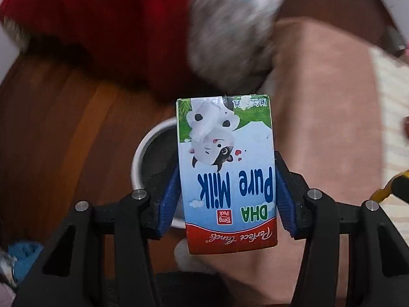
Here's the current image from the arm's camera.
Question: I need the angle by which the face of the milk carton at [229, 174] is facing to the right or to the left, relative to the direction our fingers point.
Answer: 3° right

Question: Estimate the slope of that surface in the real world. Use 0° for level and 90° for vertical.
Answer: 15°

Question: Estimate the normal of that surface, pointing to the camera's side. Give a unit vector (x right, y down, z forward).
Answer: [-0.04, 0.02, -1.00]

